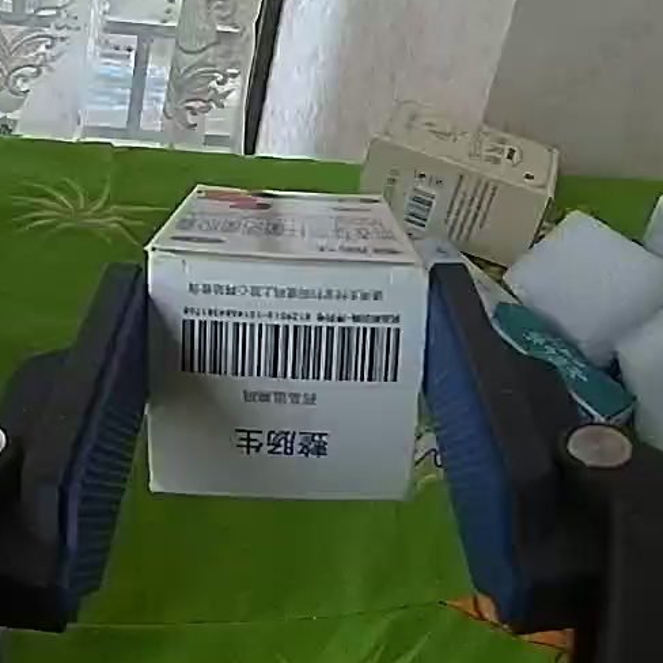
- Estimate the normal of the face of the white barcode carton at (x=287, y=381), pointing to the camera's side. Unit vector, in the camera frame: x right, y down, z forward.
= [0.05, 0.35, -0.94]
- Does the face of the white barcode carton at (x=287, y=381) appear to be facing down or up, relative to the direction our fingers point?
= up
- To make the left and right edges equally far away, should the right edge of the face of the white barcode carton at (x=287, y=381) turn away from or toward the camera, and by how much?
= 0 degrees
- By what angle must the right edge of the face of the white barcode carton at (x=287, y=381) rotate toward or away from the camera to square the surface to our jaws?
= turn it away from the camera by 1 degree
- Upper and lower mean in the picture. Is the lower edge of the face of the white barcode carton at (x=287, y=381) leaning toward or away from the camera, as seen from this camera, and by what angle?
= away by 24 degrees
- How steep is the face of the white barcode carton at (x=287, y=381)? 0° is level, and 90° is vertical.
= 69 degrees
